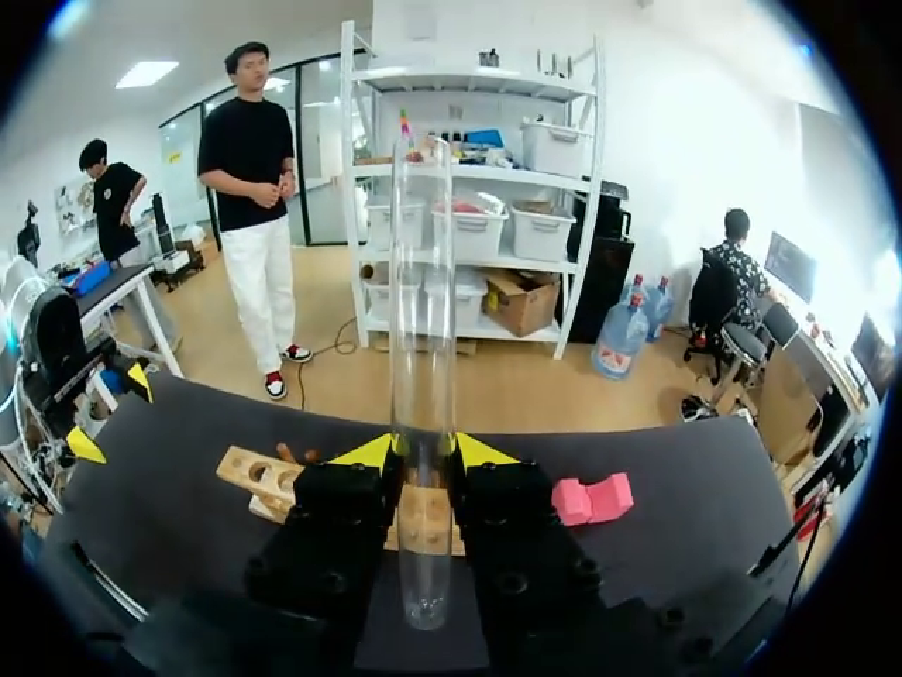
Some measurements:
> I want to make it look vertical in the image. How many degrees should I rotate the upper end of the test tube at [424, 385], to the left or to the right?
0 degrees
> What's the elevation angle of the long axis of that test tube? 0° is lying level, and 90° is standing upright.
46 degrees
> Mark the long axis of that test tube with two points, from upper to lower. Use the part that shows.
[424, 136] and [428, 629]
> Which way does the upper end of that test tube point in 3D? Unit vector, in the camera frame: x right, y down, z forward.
(-0.02, -0.99, 0.13)
